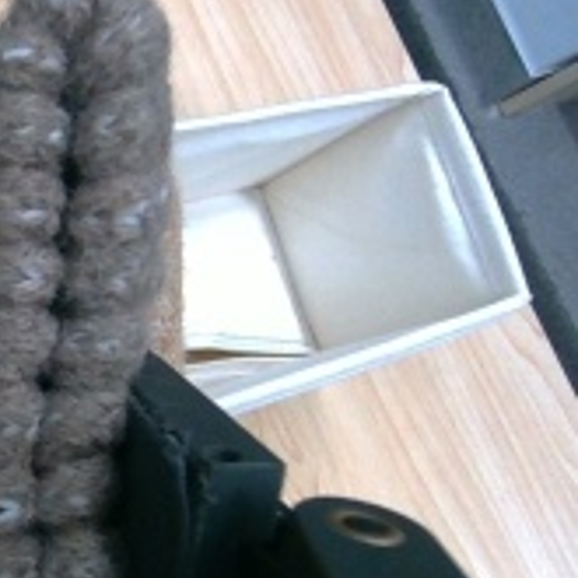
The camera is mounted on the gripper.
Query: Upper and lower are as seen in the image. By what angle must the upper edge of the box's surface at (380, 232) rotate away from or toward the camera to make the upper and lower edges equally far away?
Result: Turn it away from the camera by 6°
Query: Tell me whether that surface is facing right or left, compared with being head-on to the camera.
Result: Left
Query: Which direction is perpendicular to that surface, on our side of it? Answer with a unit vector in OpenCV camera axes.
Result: (-0.65, 0.12, -0.75)
